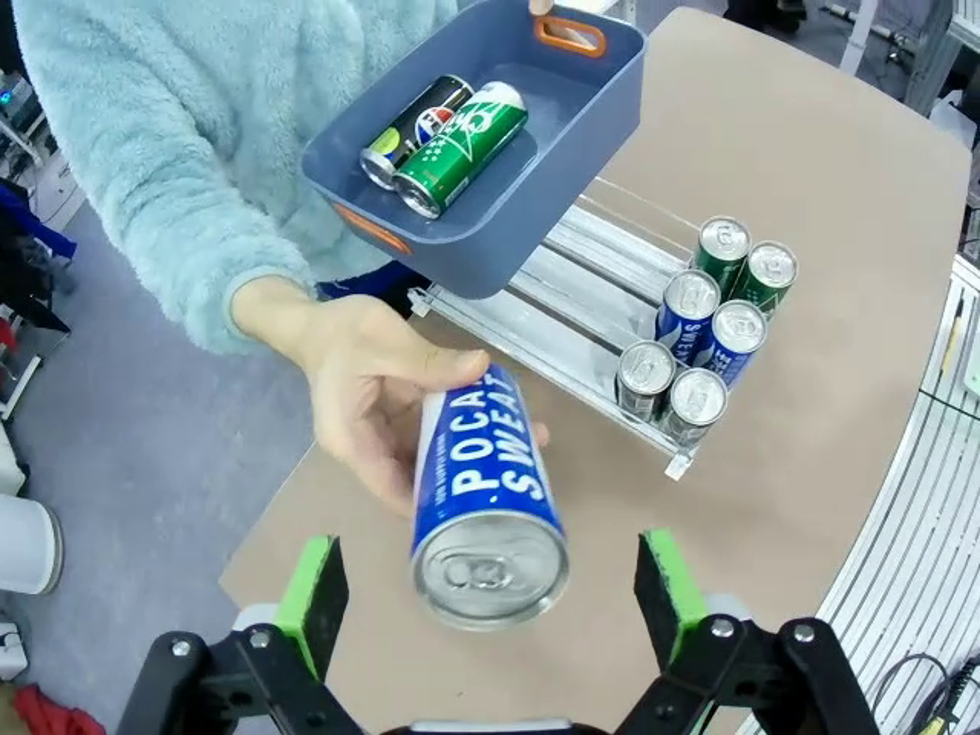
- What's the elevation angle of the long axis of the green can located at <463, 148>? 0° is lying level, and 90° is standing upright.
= 1 degree.
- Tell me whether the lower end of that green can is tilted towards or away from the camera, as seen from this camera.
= Towards.
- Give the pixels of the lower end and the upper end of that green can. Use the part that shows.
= <408, 205> and <519, 93>
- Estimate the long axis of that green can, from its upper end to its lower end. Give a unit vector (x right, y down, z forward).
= x=-0.61, y=0.77, z=-0.18
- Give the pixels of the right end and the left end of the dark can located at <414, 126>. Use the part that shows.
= <463, 79> and <367, 175>
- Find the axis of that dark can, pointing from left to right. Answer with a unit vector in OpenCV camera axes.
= x=0.62, y=-0.78, z=0.13
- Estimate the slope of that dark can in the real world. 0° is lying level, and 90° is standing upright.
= 1 degree.
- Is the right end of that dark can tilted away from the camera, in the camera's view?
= Yes.
